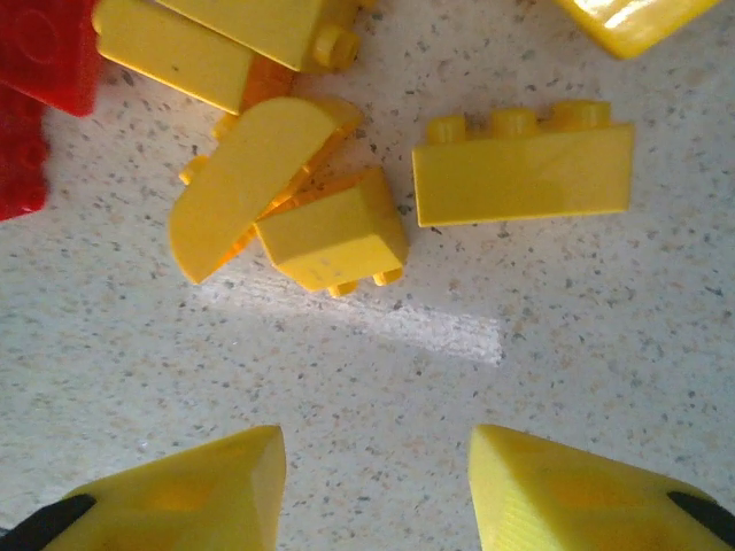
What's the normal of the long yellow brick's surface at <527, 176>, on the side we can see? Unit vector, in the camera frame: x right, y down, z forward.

x=-0.19, y=0.33, z=-0.93

